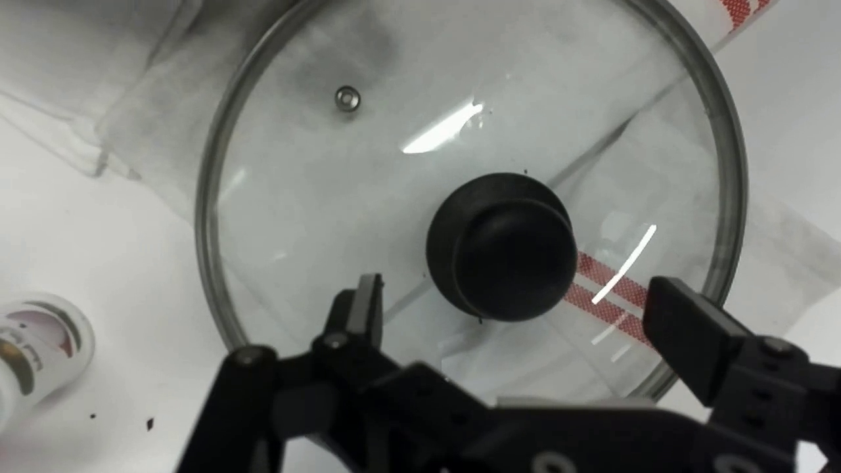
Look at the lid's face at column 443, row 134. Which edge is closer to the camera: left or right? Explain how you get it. Normal (right, down, forward): (0.09, 0.19, -0.98)
Result: The left edge
